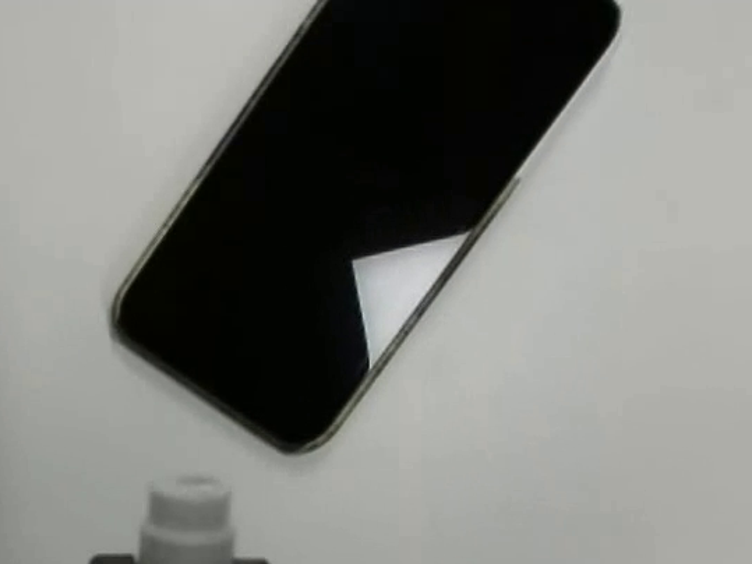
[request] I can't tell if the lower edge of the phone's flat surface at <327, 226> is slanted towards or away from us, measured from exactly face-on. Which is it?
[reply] towards
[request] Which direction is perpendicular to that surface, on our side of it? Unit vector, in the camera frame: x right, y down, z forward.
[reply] [0.16, -0.20, -0.97]
